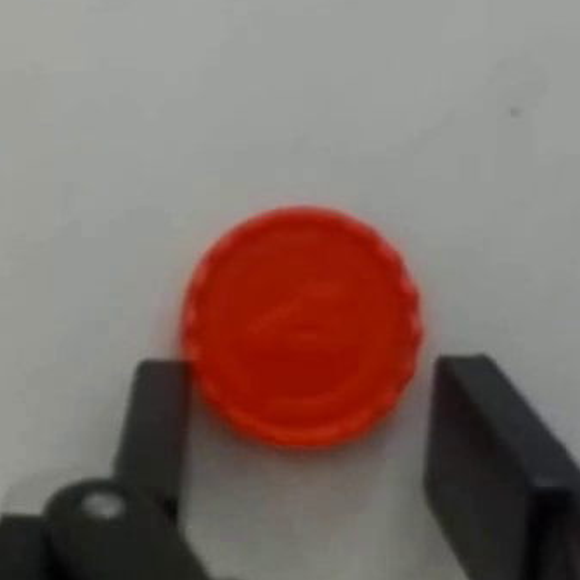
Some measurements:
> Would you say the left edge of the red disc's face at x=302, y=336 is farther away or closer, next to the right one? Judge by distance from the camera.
Closer.
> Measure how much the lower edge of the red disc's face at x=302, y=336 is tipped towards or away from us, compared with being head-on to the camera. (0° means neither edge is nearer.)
Away by 3 deg.
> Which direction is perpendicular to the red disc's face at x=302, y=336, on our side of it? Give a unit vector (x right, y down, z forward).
x=0.16, y=0.02, z=-0.99
